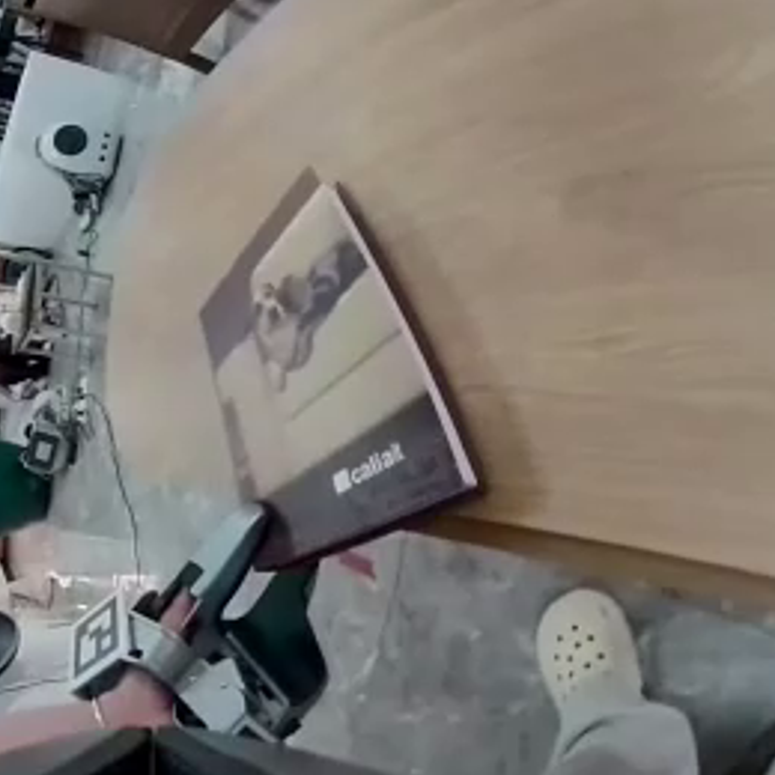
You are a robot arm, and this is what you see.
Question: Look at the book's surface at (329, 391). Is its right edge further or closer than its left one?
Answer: Closer

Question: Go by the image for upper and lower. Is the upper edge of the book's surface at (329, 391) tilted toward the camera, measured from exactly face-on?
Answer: Nope

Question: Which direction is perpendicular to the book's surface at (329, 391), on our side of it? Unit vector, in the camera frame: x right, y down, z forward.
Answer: [-0.58, -0.15, -0.80]

